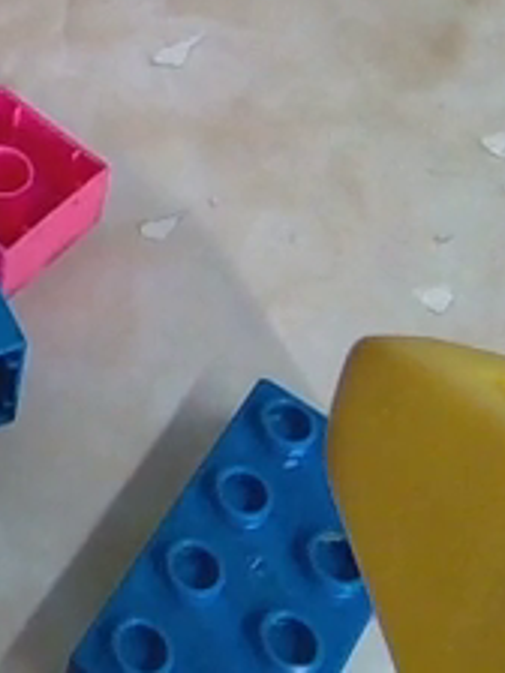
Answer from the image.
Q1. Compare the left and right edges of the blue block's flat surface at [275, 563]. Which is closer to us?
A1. The left edge.

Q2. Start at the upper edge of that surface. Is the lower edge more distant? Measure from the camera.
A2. No.

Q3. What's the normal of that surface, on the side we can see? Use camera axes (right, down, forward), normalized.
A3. [0.19, -0.52, -0.83]

